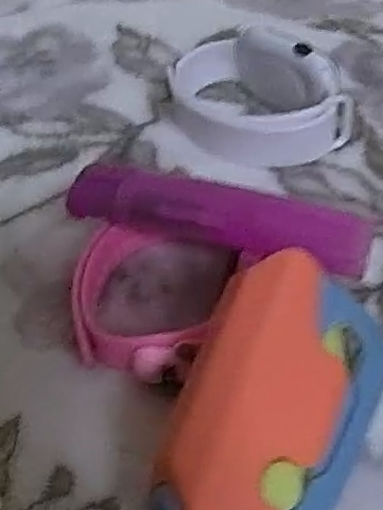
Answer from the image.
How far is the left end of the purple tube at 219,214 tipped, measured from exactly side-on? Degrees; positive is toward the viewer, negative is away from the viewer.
-15

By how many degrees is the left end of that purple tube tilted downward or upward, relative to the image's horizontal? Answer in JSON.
{"direction": "up", "degrees": 11}

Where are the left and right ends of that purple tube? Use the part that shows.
67,191 and 369,250

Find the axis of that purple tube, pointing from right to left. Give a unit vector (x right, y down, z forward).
x=-0.95, y=-0.19, z=0.27

